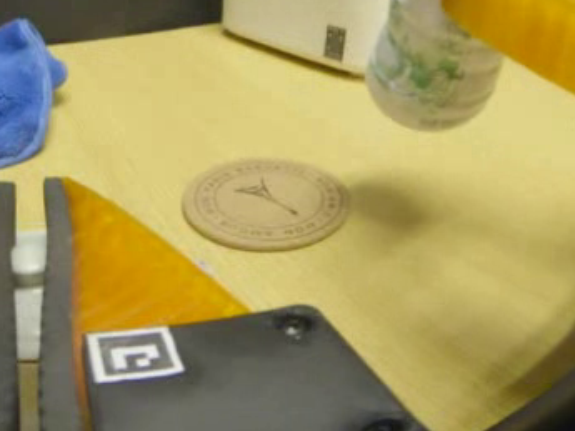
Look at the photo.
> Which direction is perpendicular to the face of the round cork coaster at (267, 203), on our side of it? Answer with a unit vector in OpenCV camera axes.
[0.12, -0.75, -0.65]
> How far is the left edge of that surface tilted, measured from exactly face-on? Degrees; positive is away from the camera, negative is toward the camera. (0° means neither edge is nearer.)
-9
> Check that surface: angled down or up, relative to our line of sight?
up
